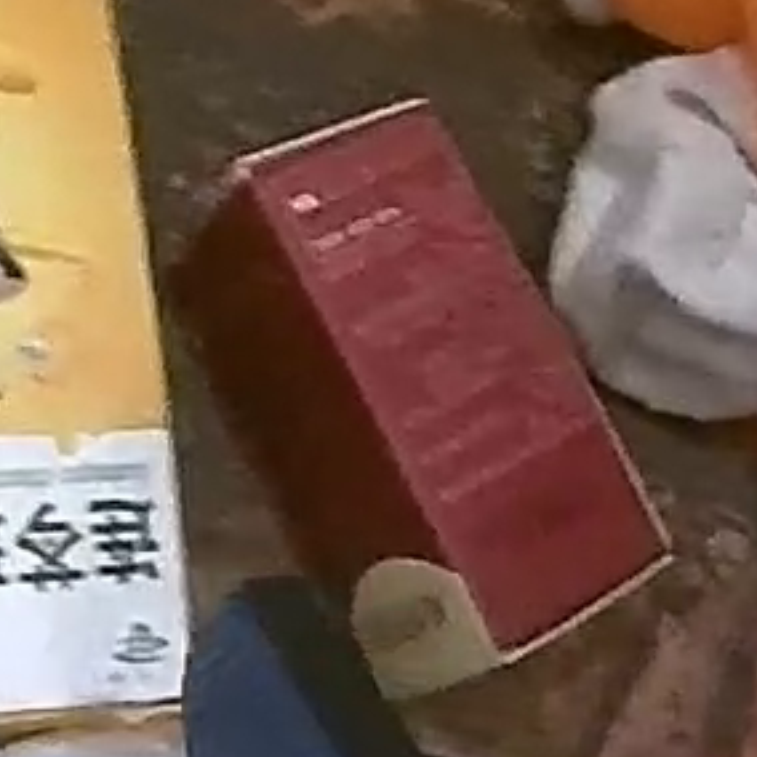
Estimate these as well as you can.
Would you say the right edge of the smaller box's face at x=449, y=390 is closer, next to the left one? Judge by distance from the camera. no
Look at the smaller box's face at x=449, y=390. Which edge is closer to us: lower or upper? lower
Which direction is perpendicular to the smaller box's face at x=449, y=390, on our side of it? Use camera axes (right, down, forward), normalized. x=0.39, y=-0.33, z=-0.86
